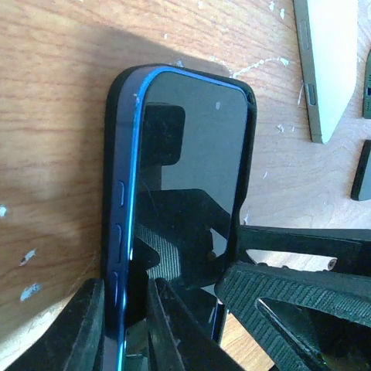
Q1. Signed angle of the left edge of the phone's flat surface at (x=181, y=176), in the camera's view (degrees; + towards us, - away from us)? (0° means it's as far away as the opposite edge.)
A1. 53

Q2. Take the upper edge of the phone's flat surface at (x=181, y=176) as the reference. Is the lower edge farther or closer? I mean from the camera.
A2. farther

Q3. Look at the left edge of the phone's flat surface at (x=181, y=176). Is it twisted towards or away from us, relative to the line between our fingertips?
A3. towards

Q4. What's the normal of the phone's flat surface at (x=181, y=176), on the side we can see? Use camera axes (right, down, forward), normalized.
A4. (0.79, 0.19, -0.58)

